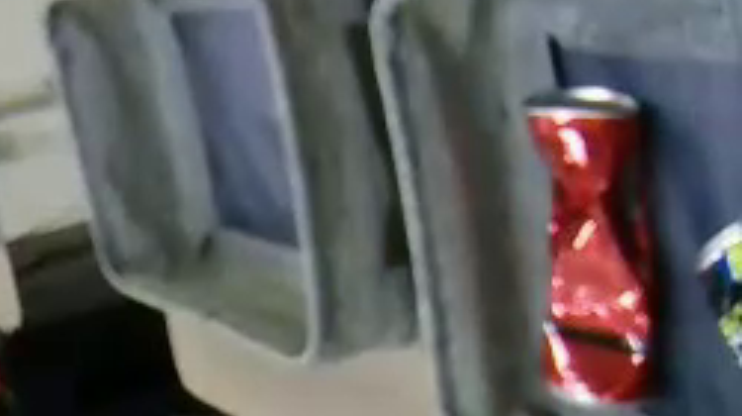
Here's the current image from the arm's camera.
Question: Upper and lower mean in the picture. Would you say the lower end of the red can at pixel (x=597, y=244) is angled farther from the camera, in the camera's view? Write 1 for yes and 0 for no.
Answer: 1

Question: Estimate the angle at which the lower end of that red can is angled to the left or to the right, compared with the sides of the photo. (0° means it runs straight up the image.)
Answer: 1° right

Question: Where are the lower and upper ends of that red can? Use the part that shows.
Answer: (x=595, y=402) and (x=587, y=86)

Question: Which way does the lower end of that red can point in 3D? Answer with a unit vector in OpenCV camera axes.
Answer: x=0.05, y=0.97, z=0.23

